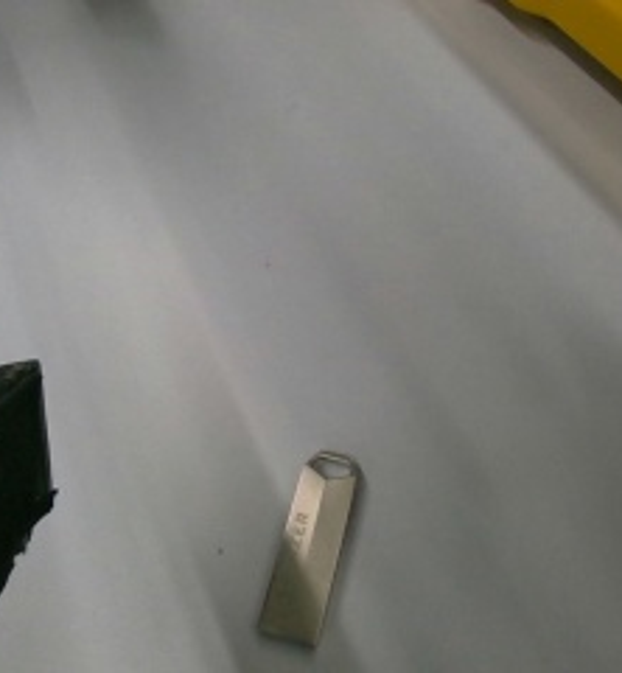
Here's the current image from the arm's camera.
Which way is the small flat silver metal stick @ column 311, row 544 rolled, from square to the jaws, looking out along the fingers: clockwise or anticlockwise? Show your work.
Ends: upper column 337, row 454; lower column 283, row 641
Axis, lower to upper (right, down, forward): (0.28, -0.83, 0.48)
Fingers: (-0.05, -0.31, 0.95)
Result: clockwise
